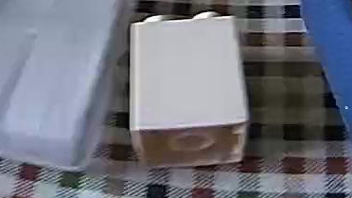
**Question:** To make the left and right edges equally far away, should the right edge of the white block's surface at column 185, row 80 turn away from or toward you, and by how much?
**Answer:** Turn it 3° away from me.

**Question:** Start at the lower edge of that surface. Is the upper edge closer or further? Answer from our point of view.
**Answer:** Further.

